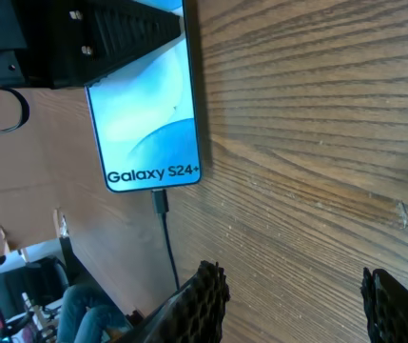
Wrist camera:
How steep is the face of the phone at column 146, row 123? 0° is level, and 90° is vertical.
56°
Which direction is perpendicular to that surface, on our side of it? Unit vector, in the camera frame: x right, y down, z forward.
x=-0.01, y=0.25, z=-0.97
